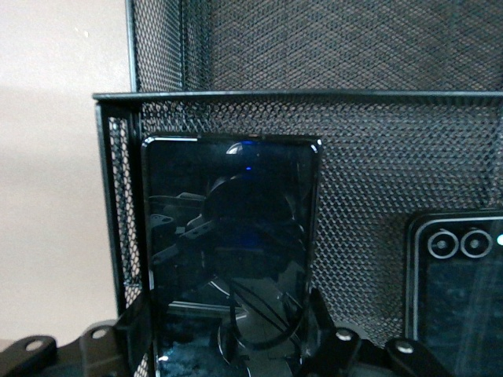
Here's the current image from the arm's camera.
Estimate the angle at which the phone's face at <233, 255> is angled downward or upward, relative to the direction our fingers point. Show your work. Normal (right, down, forward): (-0.06, 0.17, -0.98)
Fingers: (0.00, -0.11, 0.99)
Result: 4° downward
